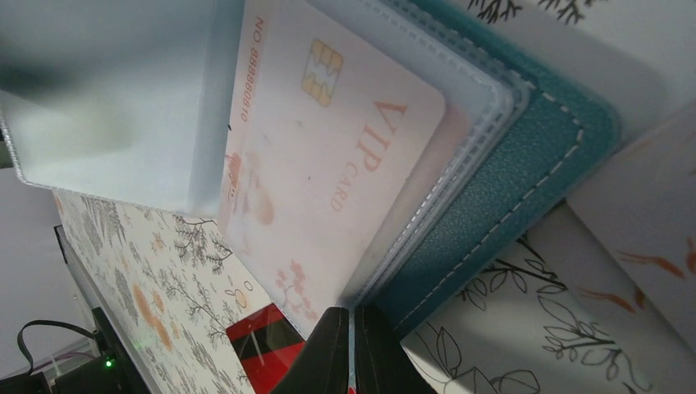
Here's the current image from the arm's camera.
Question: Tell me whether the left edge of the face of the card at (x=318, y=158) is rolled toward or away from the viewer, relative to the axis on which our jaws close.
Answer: Away.

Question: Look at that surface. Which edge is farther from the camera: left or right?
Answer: Left.

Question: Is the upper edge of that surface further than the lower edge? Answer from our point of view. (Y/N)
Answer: N

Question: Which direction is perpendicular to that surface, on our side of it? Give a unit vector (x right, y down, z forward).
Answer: x=-0.62, y=0.31, z=-0.72

